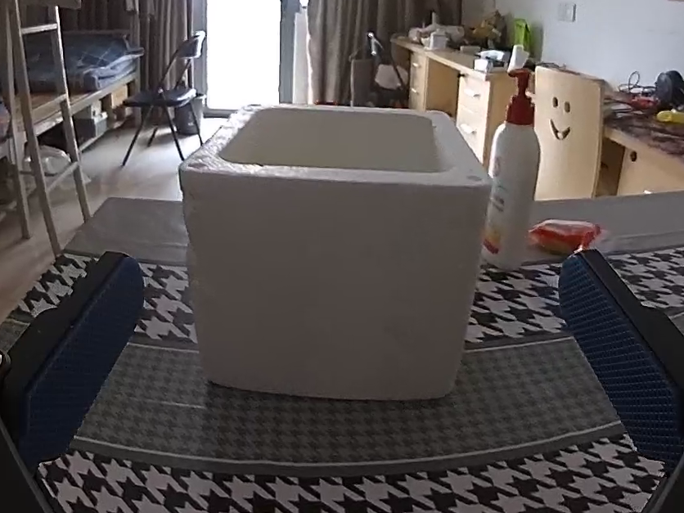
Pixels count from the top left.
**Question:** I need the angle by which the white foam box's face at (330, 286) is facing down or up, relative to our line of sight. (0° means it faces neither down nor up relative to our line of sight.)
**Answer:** 33 degrees down

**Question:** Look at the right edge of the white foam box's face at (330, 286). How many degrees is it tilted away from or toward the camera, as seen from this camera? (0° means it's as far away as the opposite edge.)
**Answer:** 4 degrees toward

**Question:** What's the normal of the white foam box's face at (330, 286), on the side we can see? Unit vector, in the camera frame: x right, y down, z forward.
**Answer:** (-0.04, 0.50, -0.87)

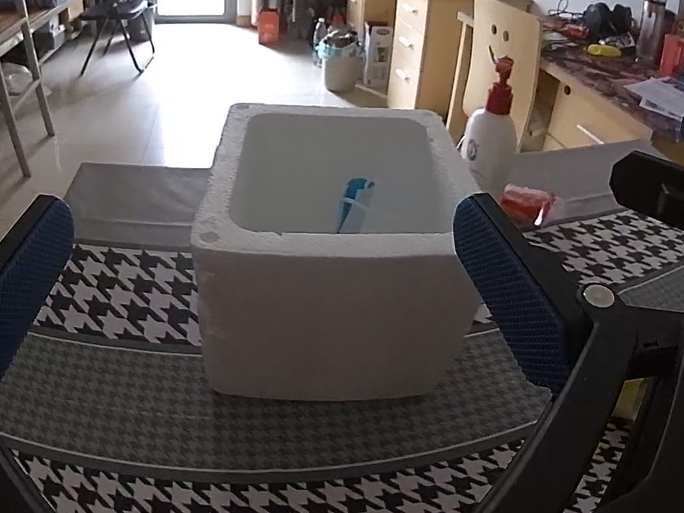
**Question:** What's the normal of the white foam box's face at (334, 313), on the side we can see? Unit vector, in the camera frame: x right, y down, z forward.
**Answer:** (0.08, 0.69, -0.72)

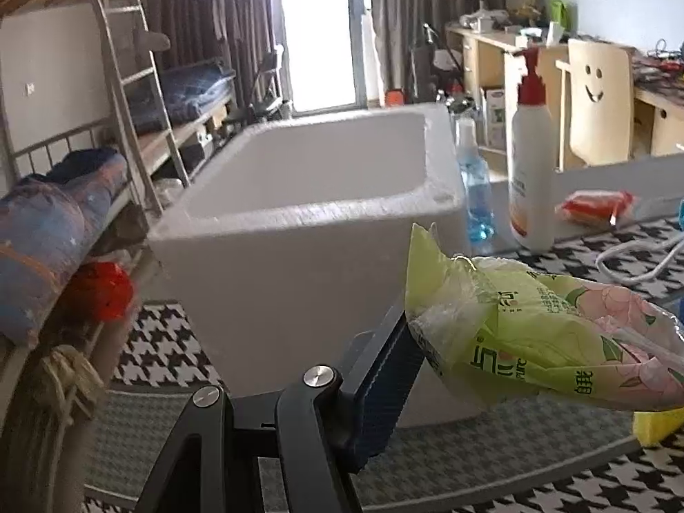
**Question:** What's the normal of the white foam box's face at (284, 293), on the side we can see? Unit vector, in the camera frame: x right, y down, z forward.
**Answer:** (-0.14, 0.57, -0.81)

